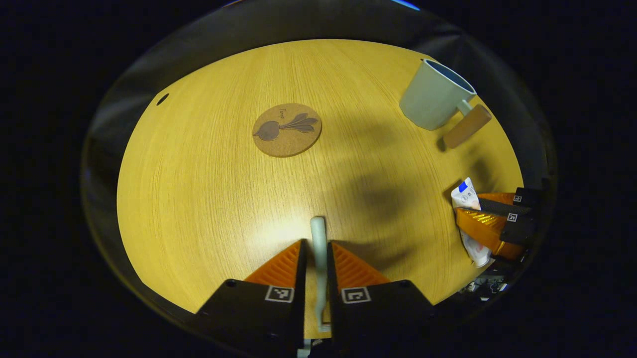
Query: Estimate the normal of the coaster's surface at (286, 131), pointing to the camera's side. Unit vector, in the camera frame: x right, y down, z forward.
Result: (-0.02, -0.25, -0.97)
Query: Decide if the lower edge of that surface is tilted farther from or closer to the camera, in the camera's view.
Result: Closer to the camera.
